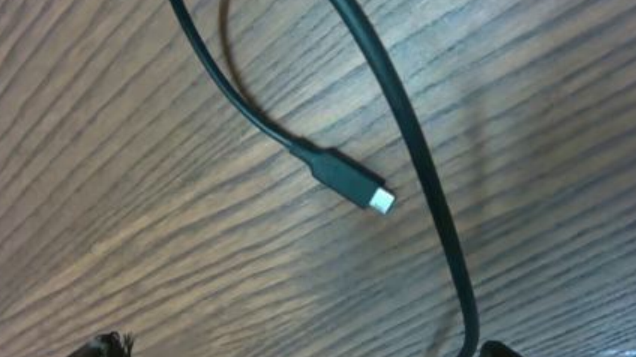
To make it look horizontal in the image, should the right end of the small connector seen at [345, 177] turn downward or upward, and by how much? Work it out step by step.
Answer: Ends: right [392, 205]; left [298, 149]
Result: Turn it 31 degrees up
